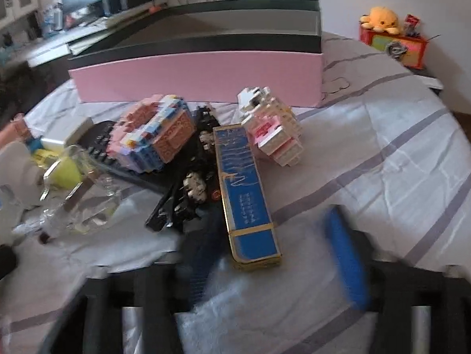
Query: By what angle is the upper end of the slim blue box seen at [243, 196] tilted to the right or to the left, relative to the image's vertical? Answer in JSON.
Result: {"direction": "left", "degrees": 13}
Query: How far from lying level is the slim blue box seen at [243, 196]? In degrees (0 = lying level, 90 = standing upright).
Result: 8°
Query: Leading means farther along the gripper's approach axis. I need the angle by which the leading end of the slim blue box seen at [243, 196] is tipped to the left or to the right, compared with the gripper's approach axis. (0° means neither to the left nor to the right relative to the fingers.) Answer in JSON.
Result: {"direction": "left", "degrees": 18}
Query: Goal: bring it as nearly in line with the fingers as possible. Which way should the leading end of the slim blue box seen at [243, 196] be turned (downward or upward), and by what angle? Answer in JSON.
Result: {"turn": "down", "degrees": 35}
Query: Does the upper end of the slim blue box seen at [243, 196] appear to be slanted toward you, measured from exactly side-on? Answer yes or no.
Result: No
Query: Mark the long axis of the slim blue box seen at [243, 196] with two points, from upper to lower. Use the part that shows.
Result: [228, 125] and [261, 267]
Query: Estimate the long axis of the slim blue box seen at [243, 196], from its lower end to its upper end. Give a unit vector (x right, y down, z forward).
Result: [-0.17, -0.80, 0.57]
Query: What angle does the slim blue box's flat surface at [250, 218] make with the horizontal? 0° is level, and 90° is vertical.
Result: 10°
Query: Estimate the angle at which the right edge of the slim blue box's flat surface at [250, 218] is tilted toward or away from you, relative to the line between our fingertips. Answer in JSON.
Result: {"direction": "away", "degrees": 1}
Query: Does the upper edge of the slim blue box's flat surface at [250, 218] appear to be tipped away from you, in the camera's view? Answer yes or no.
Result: Yes
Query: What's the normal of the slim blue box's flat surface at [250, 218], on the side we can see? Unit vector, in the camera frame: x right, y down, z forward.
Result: [-0.11, -0.54, -0.84]
